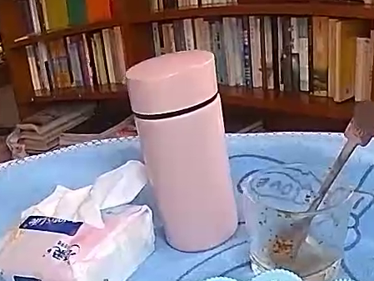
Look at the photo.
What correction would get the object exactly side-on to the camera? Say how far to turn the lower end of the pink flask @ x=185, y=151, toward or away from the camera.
Turn it toward the camera by 27°.

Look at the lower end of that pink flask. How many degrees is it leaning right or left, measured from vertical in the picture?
Right by 9°.

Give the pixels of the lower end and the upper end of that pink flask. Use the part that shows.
x=203, y=250 and x=170, y=53

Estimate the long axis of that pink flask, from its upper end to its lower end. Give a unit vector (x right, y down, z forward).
[0.17, 0.89, 0.42]

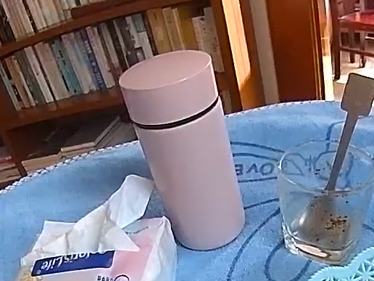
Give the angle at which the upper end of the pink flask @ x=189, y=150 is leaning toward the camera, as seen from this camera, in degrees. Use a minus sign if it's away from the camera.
35

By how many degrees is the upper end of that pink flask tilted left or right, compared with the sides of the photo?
Left by 15°.

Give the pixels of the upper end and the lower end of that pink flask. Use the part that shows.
x=163, y=53 and x=215, y=249

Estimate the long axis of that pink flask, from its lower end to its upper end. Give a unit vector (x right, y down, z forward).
[-0.22, -0.82, -0.53]

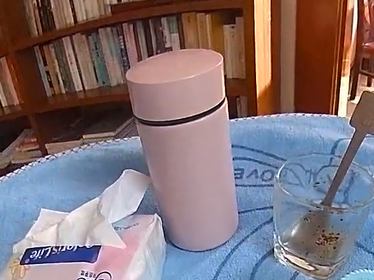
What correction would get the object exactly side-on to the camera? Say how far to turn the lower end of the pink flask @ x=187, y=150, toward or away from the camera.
Turn it toward the camera by 36°.

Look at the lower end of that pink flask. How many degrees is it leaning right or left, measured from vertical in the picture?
Right by 9°.

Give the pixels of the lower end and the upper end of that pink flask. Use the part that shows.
x=204, y=250 and x=174, y=51

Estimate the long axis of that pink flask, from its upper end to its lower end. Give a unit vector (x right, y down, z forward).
[0.14, 0.83, 0.53]

